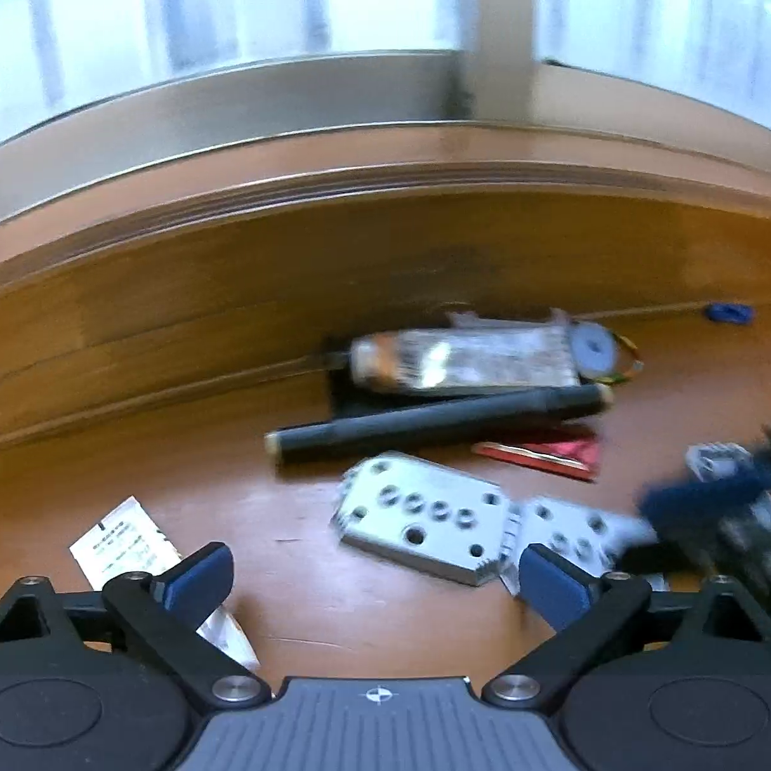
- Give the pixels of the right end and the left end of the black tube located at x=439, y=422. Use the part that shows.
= x=611, y=391 and x=266, y=452
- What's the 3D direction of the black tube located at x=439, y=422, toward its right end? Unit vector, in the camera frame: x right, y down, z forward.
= [0.98, -0.17, 0.05]
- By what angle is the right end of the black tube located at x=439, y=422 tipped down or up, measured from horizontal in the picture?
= Up by 10 degrees.
